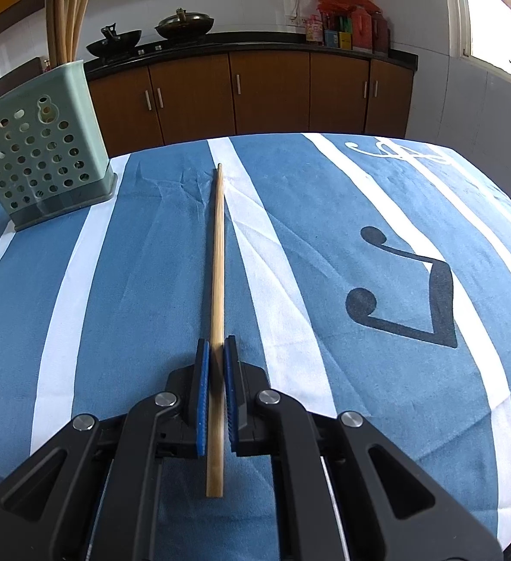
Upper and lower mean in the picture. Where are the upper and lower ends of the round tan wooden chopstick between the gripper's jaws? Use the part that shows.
(x=220, y=163) and (x=214, y=497)

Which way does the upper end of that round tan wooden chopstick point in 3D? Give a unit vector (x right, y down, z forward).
x=-0.08, y=-0.77, z=0.64

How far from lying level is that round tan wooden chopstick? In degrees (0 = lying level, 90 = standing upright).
0 degrees

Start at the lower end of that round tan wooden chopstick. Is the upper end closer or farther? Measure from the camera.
farther

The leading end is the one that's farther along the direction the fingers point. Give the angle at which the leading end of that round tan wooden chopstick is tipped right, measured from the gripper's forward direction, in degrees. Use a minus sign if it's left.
1

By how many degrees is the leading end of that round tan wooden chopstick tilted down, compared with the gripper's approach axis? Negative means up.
-35

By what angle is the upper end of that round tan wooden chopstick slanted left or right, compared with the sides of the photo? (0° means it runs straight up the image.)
right by 1 degree

